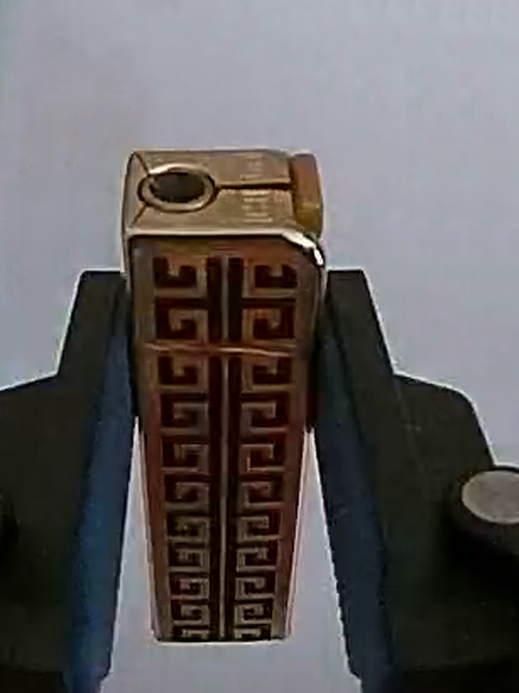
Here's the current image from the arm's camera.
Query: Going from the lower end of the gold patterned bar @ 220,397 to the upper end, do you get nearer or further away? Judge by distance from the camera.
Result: Nearer.
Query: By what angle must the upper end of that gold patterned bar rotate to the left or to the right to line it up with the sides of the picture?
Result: Turn it 1° right.
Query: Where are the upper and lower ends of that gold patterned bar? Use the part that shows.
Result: 216,150 and 224,642
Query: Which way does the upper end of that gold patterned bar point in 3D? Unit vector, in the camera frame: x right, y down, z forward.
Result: [0.00, -0.83, -0.56]
